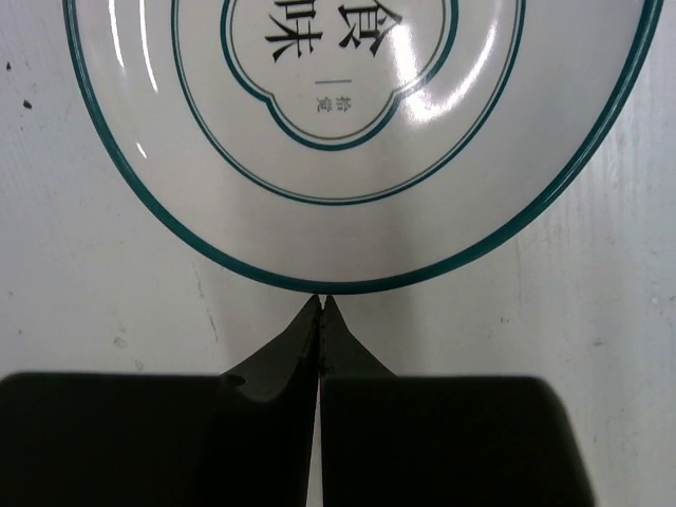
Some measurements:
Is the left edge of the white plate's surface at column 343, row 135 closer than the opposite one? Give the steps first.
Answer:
Normal (right, down, forward): x=-0.22, y=0.25, z=-0.94
Result: No
